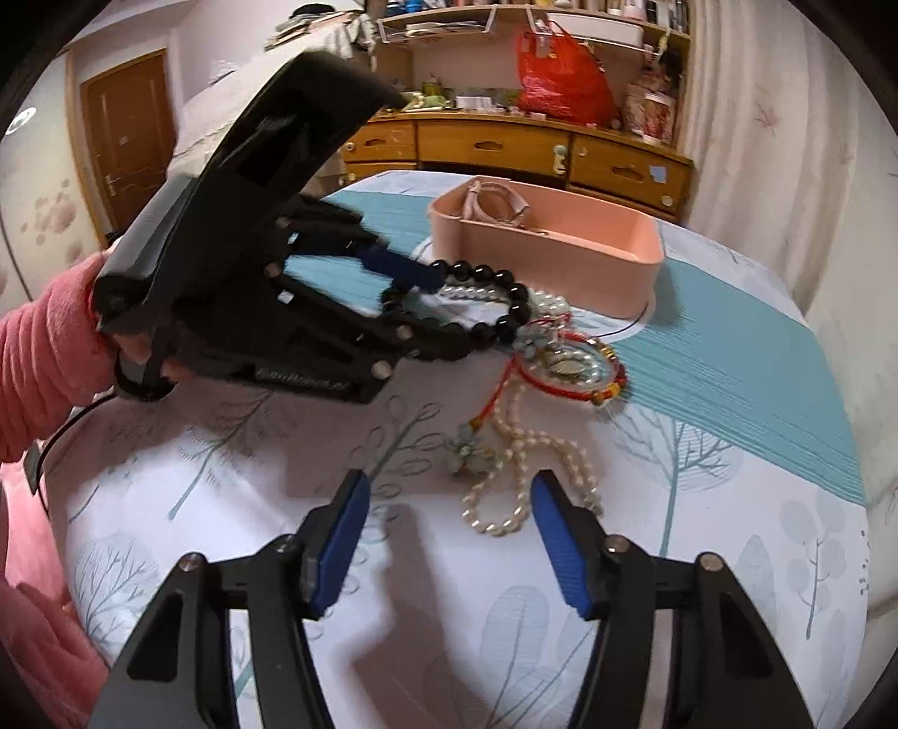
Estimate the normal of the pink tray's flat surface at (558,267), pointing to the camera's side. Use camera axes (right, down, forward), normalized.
(-0.40, 0.67, -0.63)
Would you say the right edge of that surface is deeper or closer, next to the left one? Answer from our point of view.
closer
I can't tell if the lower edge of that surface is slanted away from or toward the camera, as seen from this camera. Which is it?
away
